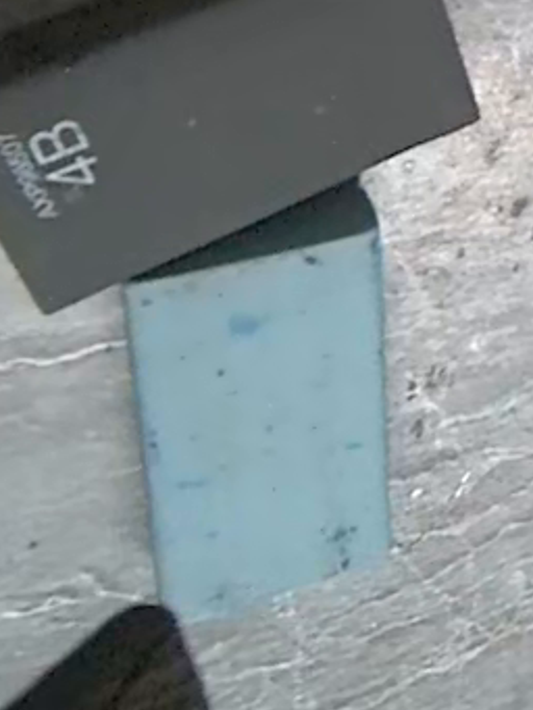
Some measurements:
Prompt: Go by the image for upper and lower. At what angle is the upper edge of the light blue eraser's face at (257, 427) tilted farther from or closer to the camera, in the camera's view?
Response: 41° closer to the camera

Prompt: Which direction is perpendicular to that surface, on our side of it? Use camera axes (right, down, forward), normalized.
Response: x=0.16, y=0.62, z=-0.77

